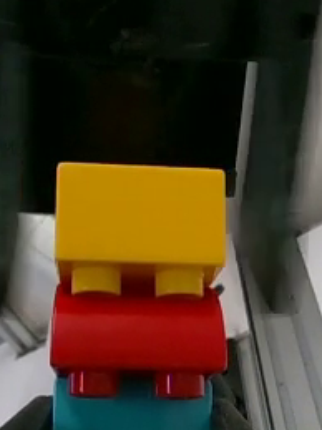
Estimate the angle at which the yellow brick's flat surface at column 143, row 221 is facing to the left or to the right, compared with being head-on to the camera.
right by 4 deg
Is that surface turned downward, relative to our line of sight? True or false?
false
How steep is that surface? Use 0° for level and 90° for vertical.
55 deg
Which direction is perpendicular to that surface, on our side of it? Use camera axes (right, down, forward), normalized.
x=0.08, y=-0.30, z=-0.95
